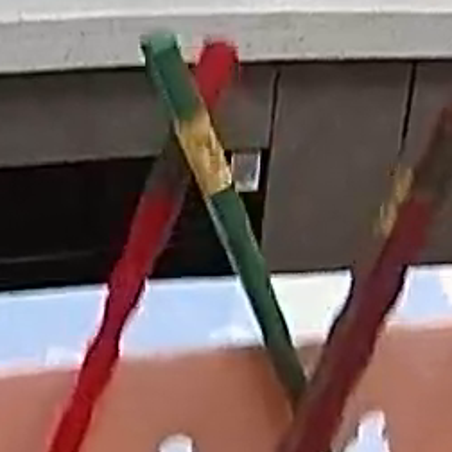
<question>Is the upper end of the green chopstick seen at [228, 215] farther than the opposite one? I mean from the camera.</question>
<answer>nope</answer>
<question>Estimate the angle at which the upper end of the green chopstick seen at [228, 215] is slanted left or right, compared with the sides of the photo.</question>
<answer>22° left</answer>
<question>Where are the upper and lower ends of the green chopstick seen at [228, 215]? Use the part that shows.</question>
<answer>[153, 31] and [301, 401]</answer>
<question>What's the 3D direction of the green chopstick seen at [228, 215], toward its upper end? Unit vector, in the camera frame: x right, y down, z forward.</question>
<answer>(-0.31, -0.78, -0.54)</answer>
